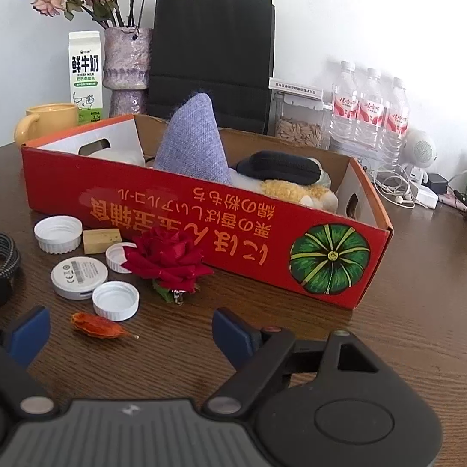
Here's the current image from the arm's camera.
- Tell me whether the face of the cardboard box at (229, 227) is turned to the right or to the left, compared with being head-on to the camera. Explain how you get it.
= Normal (right, down, forward): [-0.24, 0.46, -0.85]
Result: to the left
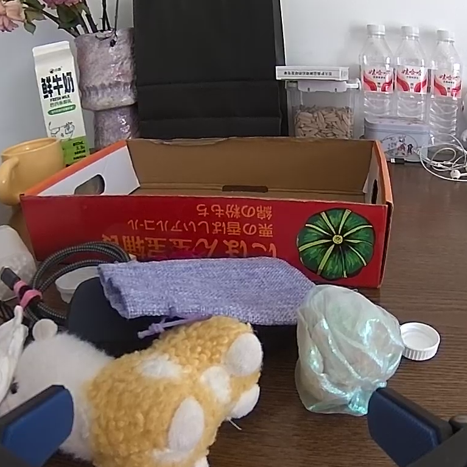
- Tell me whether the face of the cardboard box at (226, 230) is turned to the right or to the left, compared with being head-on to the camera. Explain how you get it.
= Normal (right, down, forward): [-0.24, 0.44, -0.86]
Result: to the left
